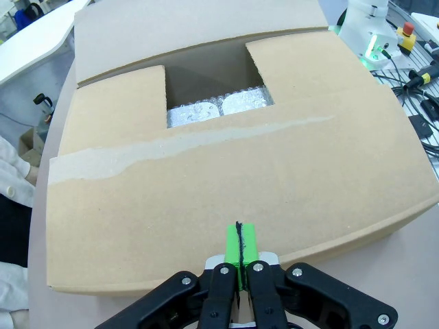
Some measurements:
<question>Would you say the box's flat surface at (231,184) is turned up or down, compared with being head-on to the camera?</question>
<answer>Up.</answer>
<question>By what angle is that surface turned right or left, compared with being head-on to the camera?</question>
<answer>3 degrees left.</answer>
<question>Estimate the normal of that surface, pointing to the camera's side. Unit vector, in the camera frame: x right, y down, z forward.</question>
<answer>x=-0.09, y=-0.42, z=-0.90</answer>
